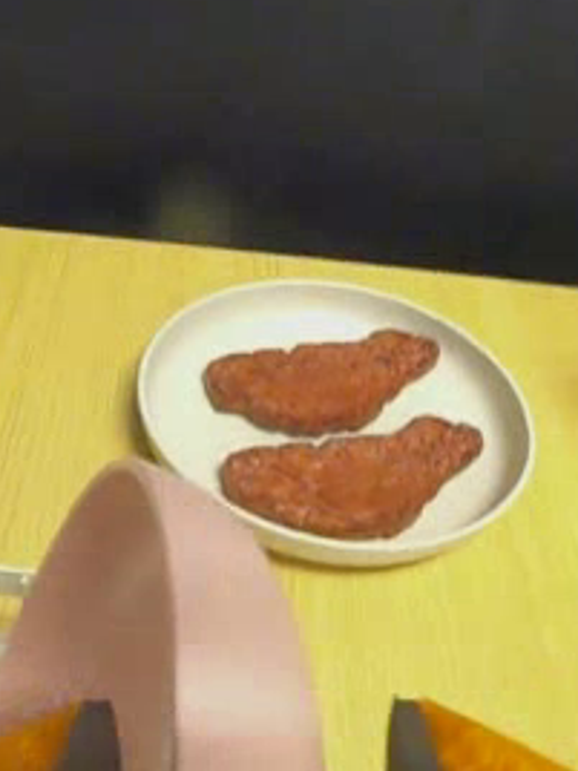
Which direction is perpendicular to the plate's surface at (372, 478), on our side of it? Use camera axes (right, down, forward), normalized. x=0.12, y=-0.71, z=-0.69
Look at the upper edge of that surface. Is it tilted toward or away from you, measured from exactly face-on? Away from me
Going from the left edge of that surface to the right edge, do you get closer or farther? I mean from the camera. Farther
